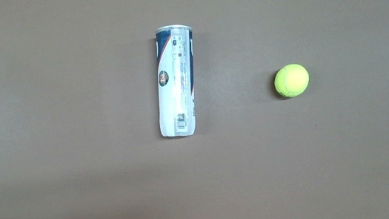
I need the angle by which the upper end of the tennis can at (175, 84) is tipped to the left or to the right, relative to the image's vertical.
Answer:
3° to the left
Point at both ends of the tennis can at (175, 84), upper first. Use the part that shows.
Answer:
(171, 25) and (178, 136)
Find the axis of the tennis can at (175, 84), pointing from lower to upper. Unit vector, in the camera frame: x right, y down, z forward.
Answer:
(-0.06, -1.00, 0.00)
